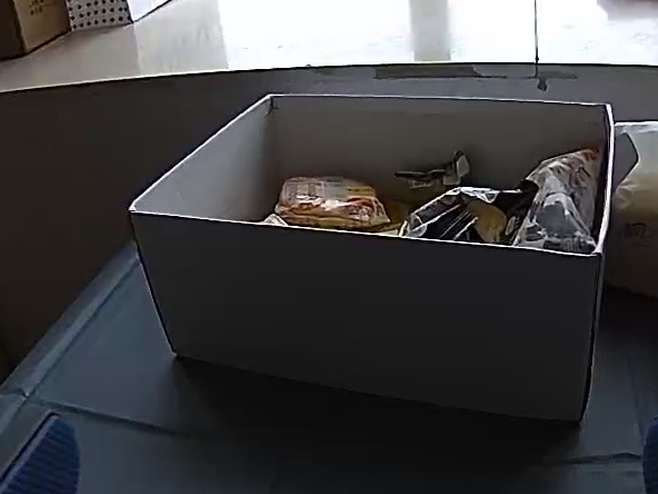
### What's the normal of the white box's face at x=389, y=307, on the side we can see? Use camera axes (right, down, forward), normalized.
x=-0.38, y=0.52, z=-0.77

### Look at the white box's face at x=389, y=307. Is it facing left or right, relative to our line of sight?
left

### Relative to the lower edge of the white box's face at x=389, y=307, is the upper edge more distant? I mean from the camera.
nope

